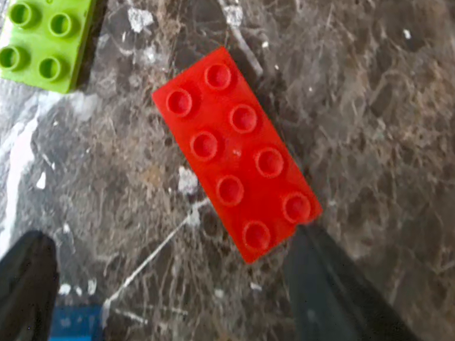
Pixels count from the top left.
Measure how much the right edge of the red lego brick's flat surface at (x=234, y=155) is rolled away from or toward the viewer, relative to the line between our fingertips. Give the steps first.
Normal (right, down, forward): [0.12, 0.18, -0.98]
Line between the fingertips: [0.99, -0.01, 0.12]
Result: 1 degree toward
